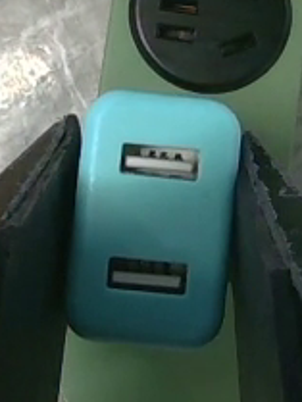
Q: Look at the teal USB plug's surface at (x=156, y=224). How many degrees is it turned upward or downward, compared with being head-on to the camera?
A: downward by 5°
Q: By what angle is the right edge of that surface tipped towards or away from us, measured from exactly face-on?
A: away from us by 2°
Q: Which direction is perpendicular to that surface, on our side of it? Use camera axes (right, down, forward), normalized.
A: (0.02, 0.05, -1.00)
